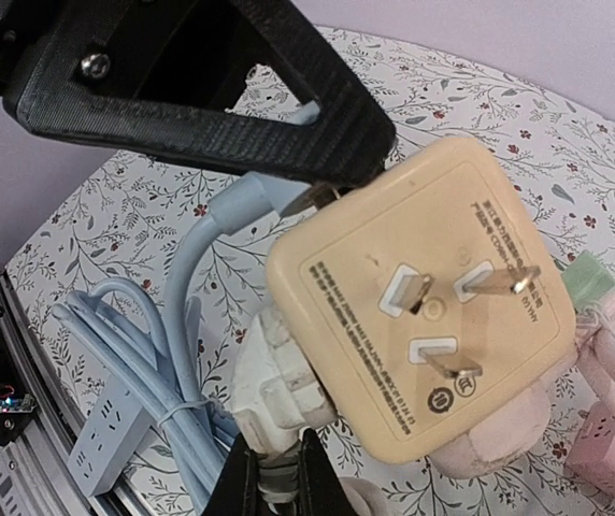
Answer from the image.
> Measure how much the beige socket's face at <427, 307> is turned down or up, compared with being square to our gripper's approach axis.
up by 27°
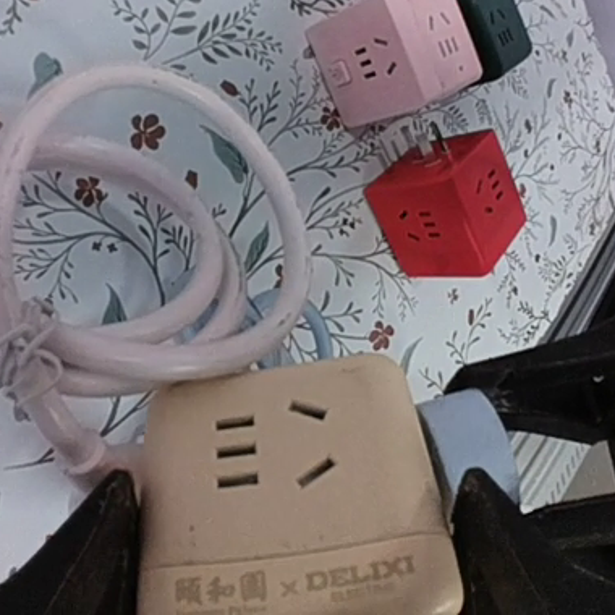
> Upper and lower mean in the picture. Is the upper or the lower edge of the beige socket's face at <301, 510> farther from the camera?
upper
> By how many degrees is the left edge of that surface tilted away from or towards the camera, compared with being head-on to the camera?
away by 6°
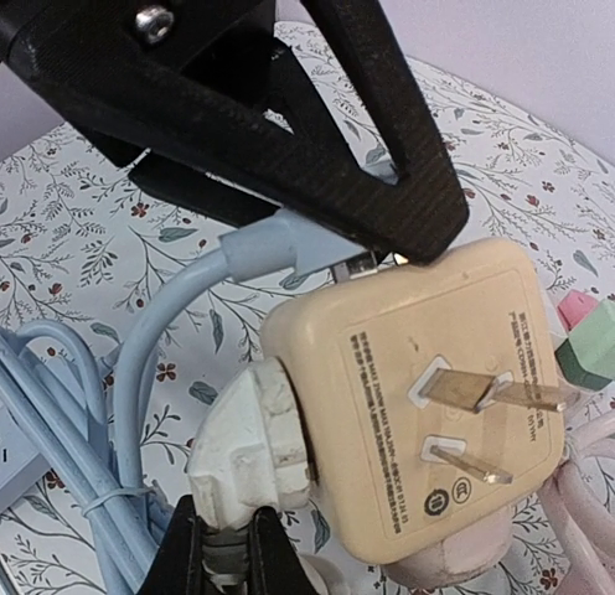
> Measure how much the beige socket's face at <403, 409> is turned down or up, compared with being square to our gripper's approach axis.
up by 30°
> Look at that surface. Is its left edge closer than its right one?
yep
